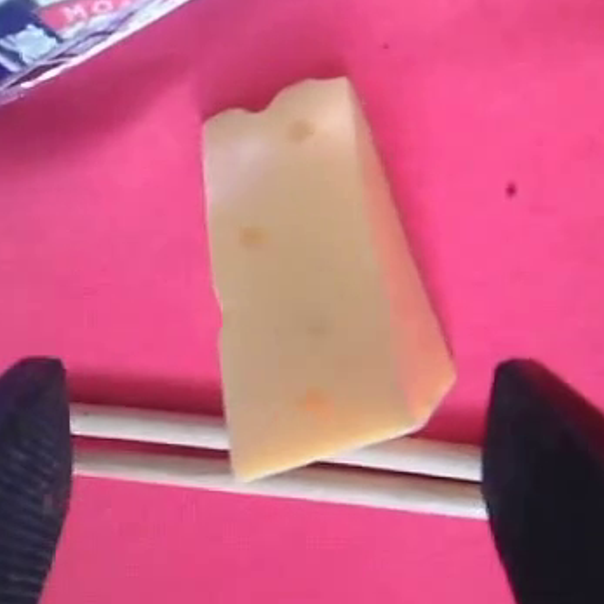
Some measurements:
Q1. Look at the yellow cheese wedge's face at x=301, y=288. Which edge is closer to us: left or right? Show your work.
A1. Normal (right, down, forward): [-0.36, -0.27, -0.89]
Result: The right edge

